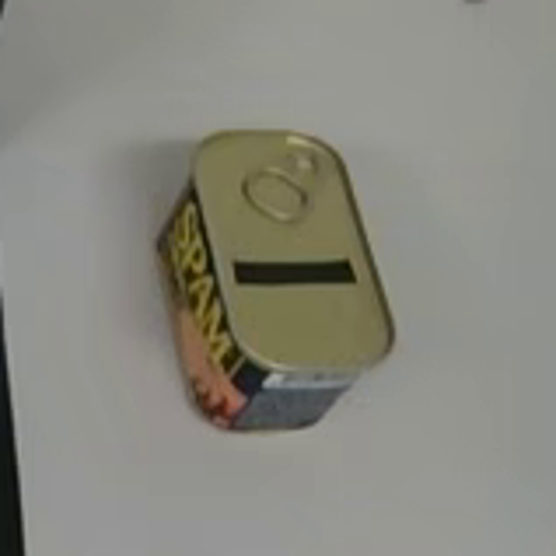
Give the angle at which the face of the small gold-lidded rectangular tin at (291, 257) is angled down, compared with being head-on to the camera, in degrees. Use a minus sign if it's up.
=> -38
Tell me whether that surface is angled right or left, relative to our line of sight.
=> Right.
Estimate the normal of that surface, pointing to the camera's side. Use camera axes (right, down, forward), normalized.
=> x=0.34, y=-0.56, z=-0.75
